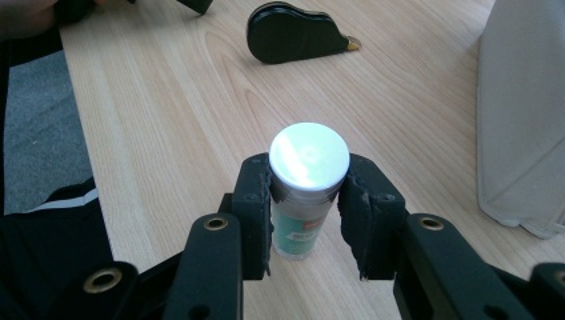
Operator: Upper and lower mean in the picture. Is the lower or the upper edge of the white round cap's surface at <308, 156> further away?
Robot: Upper.
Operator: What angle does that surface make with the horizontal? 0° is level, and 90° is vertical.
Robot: 1°.
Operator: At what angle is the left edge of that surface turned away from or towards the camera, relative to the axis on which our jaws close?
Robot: 1° away.
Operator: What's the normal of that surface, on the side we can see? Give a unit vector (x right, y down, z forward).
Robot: [0.00, -0.52, -0.86]
